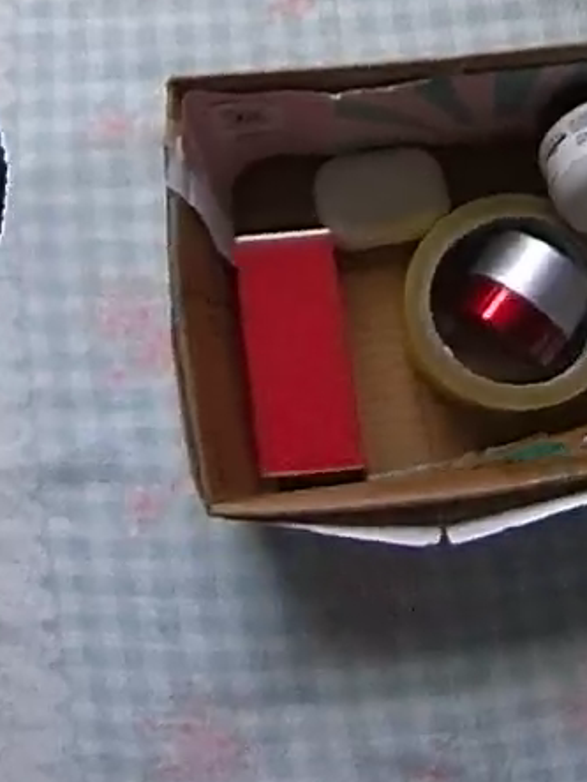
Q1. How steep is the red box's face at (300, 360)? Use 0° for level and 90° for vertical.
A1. 1°

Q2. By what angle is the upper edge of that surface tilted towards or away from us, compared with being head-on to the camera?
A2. 6° away

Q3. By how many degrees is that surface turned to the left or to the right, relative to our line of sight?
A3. 4° left

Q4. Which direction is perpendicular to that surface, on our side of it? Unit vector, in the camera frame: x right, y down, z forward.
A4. [-0.08, -0.08, -0.99]

